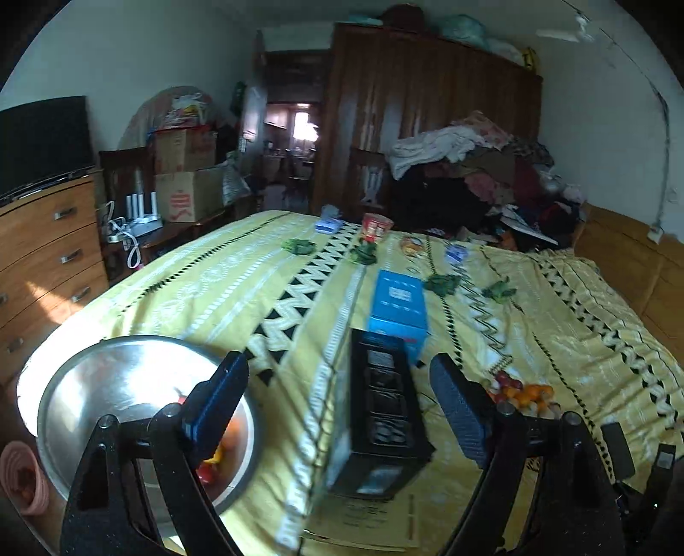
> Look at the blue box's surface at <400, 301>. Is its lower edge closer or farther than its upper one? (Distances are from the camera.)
Closer
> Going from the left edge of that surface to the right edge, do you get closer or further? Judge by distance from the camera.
Further
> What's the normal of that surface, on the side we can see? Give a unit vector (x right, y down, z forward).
(0.18, -0.89, -0.42)
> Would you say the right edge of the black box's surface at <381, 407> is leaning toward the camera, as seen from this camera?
No
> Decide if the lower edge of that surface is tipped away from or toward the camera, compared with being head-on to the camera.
Toward
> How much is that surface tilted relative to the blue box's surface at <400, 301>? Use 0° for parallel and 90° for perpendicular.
5 degrees
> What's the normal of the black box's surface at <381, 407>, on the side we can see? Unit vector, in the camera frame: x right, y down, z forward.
(0.22, -0.91, -0.35)
